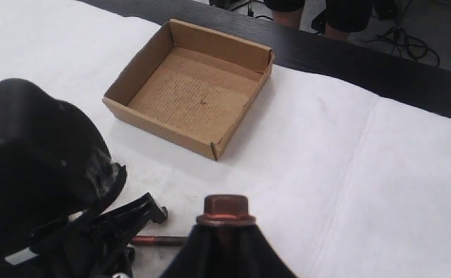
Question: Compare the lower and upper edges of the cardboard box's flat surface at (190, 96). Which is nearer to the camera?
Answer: The lower edge.

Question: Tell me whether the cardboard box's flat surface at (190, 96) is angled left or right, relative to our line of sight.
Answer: Left.

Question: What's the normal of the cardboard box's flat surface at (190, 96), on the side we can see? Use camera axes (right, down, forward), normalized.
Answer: [-0.07, -0.53, -0.84]

